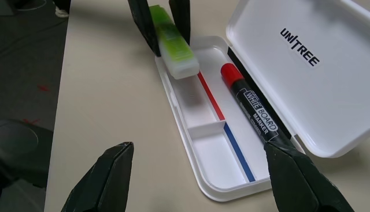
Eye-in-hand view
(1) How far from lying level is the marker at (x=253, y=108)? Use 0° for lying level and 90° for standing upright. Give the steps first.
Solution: Ends: upper (x=223, y=65); lower (x=284, y=152)
Axis, lower to upper (right, down, forward): (-0.31, -0.68, 0.67)
Up: (0.05, -0.69, -0.72)
Result: 1 degree
